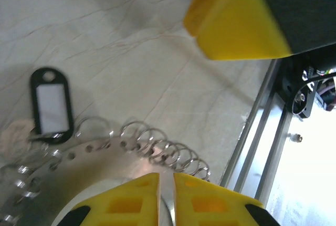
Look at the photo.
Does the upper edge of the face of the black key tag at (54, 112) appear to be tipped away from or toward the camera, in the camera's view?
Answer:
Away.
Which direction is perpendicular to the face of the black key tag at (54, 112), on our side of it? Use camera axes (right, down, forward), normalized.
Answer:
[0.53, -0.17, -0.83]
